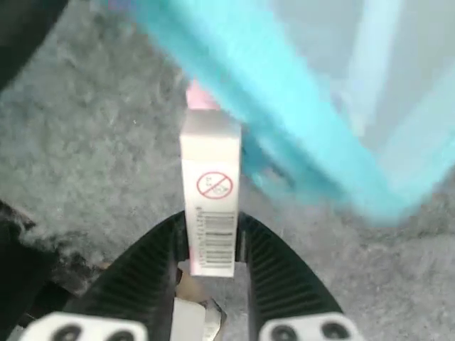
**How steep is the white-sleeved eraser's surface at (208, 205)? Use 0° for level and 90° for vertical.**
6 degrees

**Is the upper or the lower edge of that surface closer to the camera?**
the upper edge

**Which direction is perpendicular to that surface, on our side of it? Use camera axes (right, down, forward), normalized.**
[-0.05, 0.58, -0.81]

